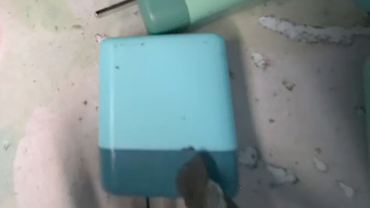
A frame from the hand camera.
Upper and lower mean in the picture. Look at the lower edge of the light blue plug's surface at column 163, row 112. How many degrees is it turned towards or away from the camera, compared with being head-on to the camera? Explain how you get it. Normal (right, down, forward): [0.07, 0.02, -1.00]
Result: 2° away from the camera
